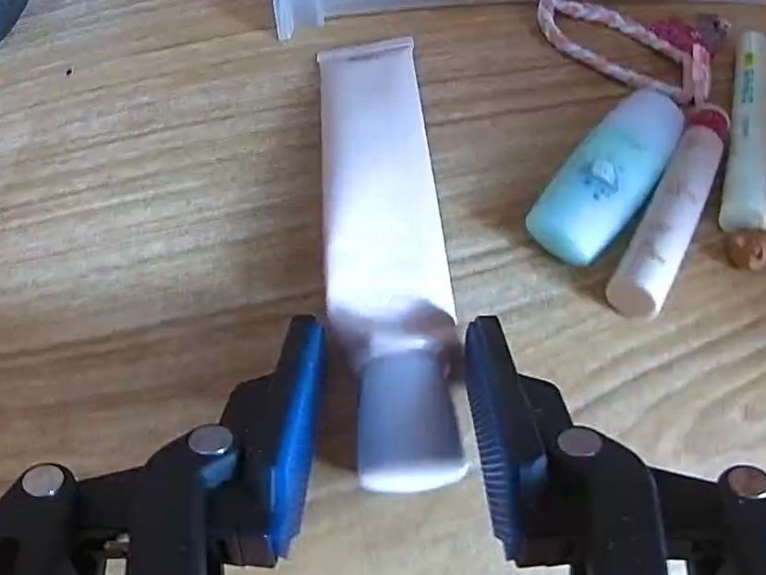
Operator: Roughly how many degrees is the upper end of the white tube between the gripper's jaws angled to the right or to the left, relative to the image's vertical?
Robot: left by 7°
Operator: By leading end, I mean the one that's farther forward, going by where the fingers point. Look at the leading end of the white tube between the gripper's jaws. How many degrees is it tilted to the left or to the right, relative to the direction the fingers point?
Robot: left by 7°
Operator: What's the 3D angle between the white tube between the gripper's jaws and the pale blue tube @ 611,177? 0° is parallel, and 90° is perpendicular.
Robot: 49°
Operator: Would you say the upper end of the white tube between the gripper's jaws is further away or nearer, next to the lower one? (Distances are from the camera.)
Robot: further away
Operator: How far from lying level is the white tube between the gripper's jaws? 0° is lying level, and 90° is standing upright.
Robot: 1°
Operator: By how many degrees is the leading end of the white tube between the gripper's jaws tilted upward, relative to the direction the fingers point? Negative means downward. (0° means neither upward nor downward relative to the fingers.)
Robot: 37
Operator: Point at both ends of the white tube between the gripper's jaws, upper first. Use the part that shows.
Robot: 365,43 and 417,491
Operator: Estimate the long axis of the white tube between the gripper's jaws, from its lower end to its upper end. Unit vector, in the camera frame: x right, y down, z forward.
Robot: [-0.09, -0.87, 0.48]
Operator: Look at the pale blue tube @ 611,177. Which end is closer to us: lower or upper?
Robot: lower
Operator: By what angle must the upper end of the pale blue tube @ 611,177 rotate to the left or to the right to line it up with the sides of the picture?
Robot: turn it left by 39°
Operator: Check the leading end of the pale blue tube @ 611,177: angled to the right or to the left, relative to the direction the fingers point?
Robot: right
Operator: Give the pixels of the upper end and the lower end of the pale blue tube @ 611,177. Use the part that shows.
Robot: 670,99 and 548,252
